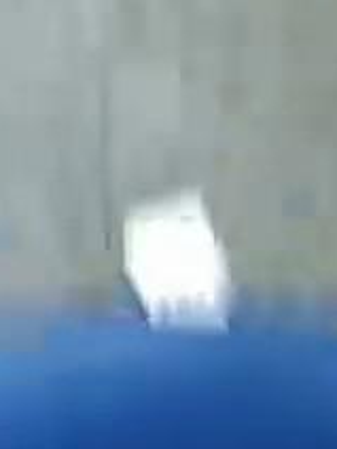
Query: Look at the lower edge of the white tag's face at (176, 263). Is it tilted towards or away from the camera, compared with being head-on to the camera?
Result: Towards the camera
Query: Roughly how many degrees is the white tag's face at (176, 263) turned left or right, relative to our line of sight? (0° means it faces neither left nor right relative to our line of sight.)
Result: Right by 22 degrees
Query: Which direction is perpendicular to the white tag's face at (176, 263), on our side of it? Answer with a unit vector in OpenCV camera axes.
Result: x=0.35, y=-0.20, z=-0.91
